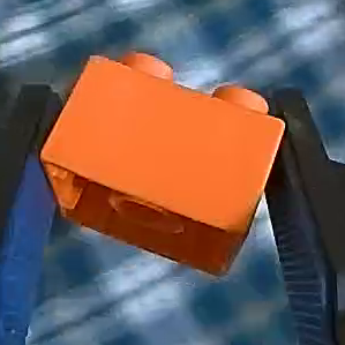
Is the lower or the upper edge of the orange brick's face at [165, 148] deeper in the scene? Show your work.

Normal (right, down, forward): (0.14, -0.31, -0.94)
Result: upper

